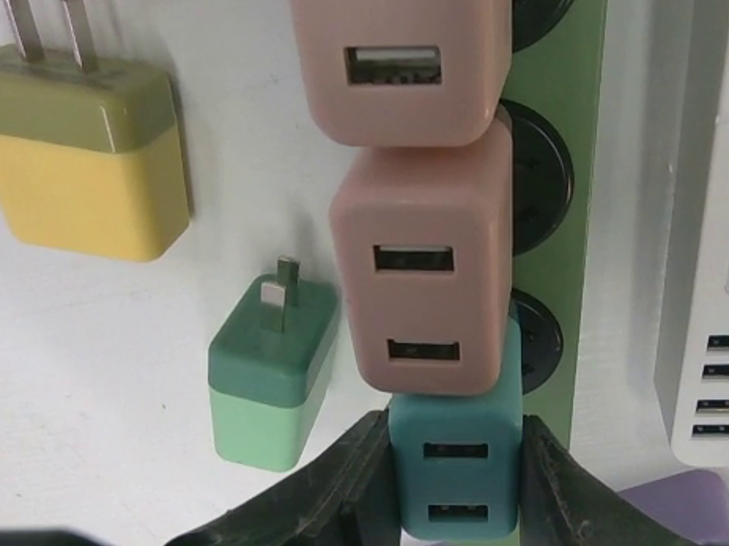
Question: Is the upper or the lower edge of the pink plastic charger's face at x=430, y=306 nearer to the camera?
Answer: upper

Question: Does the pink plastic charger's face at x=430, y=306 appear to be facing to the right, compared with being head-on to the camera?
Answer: nope

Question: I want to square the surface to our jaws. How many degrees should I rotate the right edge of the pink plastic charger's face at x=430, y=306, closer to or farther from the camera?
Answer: turn it farther from the camera by 3 deg

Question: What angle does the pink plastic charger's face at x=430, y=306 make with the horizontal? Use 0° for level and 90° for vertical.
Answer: 3 deg

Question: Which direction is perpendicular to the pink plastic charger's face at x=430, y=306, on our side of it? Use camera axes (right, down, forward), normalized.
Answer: [-0.20, 0.57, -0.80]

